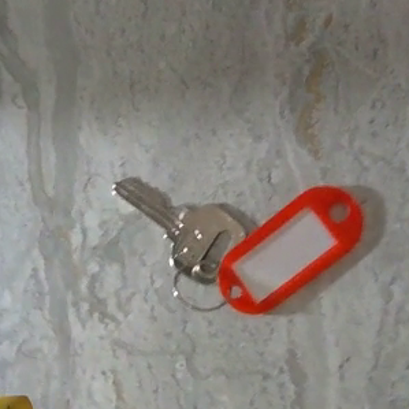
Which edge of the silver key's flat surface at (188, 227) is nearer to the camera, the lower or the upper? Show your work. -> Normal (right, down, forward): [-0.42, -0.21, -0.88]
Result: The lower edge
